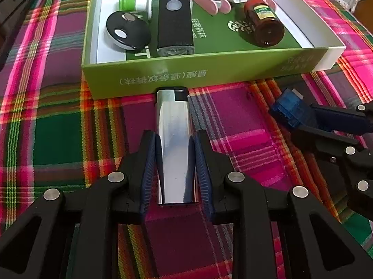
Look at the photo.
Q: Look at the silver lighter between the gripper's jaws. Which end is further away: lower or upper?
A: the upper end
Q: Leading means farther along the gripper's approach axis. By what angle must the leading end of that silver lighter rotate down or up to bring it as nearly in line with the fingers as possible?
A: turn it down by 38 degrees
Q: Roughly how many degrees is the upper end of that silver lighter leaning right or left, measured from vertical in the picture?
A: left by 3 degrees
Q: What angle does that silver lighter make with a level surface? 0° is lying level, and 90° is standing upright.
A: 2 degrees
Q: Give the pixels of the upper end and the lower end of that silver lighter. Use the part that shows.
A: (x=171, y=86) and (x=177, y=204)
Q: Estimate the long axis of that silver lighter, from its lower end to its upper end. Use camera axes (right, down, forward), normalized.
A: [-0.07, -0.93, 0.35]
